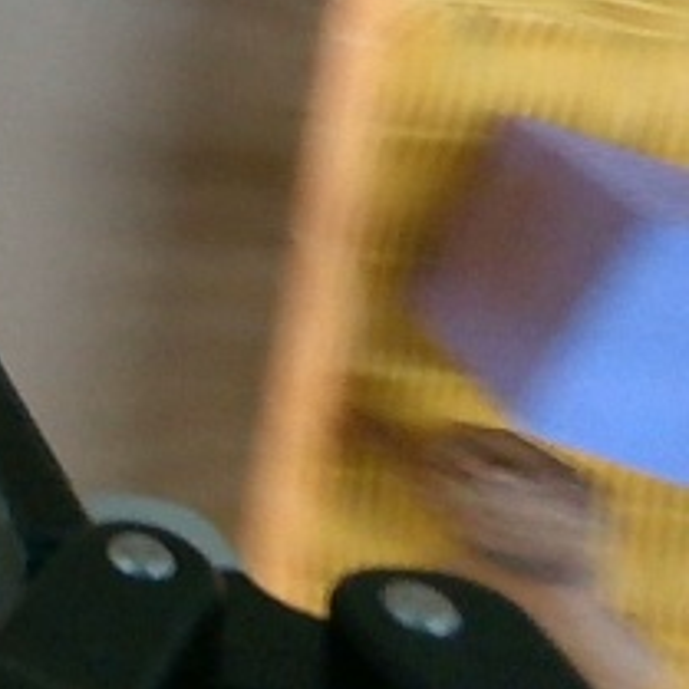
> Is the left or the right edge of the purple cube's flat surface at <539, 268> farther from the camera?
The left edge.
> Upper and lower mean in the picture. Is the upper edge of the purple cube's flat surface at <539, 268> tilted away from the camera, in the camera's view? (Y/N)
Y
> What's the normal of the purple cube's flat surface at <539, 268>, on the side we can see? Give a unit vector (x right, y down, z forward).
(-0.76, -0.21, -0.62)
